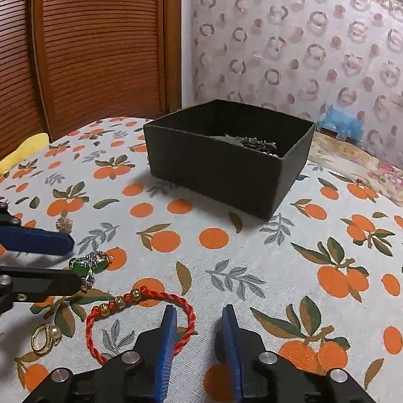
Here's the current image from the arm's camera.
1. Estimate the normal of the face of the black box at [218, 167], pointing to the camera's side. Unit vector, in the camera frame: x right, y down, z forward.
(-0.56, 0.53, -0.64)
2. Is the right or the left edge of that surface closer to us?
Right
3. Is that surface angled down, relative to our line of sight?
Yes
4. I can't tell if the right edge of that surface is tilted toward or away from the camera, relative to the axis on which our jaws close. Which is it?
Toward
